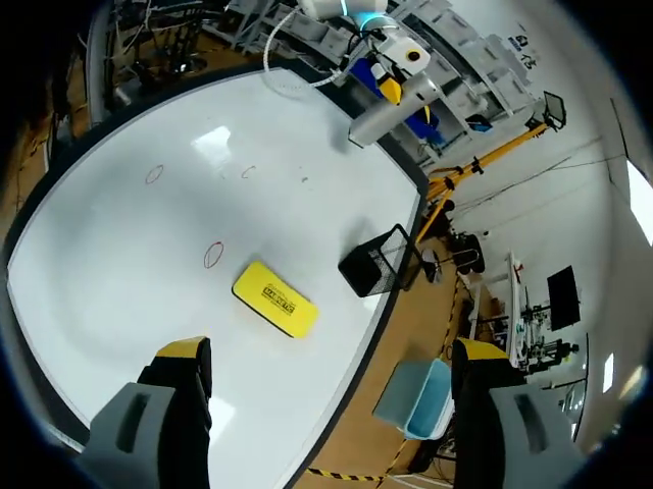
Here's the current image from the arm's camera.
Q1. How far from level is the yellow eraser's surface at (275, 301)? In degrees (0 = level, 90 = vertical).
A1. 1 degree

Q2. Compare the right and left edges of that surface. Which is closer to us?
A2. the left edge

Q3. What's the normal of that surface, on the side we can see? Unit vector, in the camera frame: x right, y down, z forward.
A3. [0.52, -0.31, -0.80]

